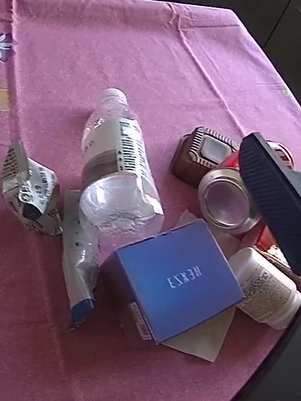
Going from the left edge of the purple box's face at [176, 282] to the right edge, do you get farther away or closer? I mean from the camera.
farther away
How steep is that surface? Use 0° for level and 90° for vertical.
1 deg
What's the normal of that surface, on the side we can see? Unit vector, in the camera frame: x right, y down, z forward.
[0.33, -0.45, -0.83]
